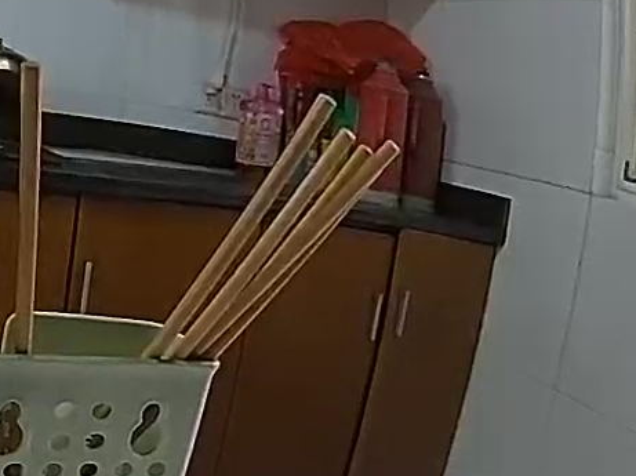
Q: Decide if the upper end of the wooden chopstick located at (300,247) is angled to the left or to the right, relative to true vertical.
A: right
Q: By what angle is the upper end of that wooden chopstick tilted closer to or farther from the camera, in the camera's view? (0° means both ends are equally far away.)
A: closer by 9 degrees
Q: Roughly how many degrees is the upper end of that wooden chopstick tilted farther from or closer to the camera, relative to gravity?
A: closer by 5 degrees
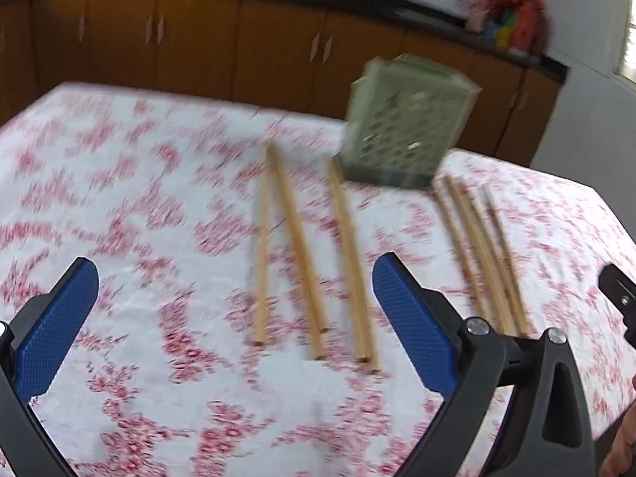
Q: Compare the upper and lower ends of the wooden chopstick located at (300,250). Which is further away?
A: upper
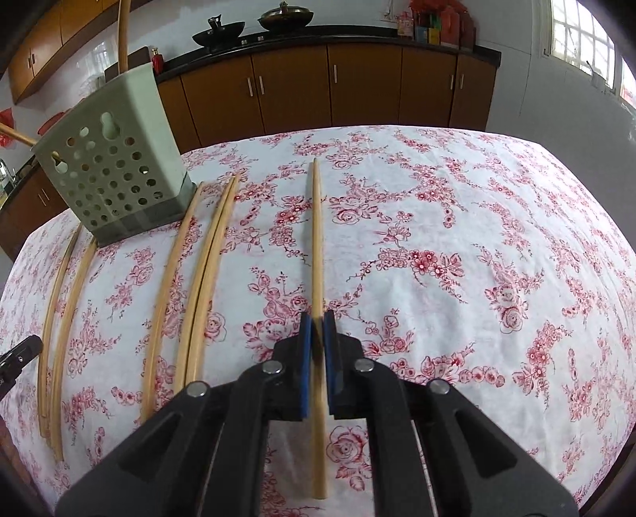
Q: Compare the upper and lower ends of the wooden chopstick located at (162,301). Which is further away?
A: upper
